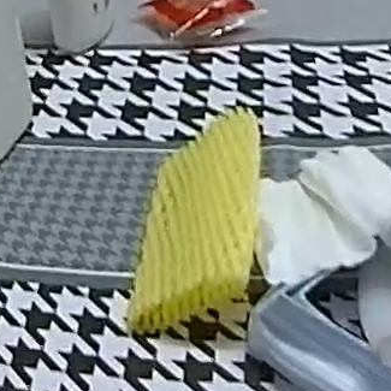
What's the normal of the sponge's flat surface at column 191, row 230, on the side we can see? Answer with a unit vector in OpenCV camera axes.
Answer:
x=-0.71, y=-0.57, z=-0.41
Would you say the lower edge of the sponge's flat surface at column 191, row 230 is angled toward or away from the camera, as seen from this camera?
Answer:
toward
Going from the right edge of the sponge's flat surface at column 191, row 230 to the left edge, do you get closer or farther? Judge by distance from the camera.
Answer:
farther
